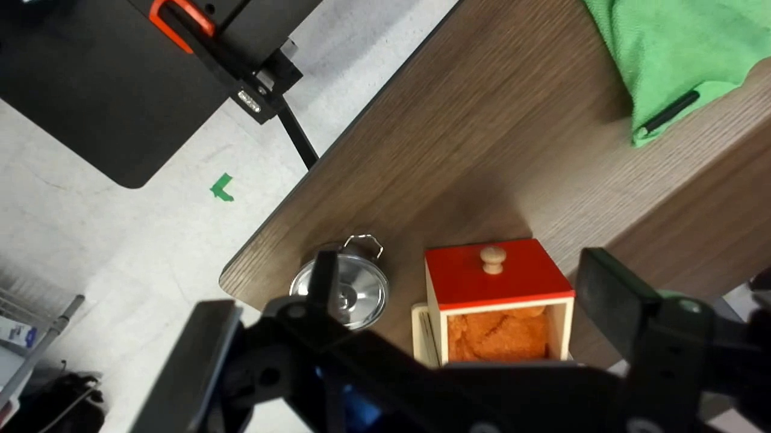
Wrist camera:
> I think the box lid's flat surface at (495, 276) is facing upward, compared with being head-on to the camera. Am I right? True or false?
True
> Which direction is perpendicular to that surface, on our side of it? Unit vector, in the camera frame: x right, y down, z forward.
[-0.13, -0.88, -0.46]
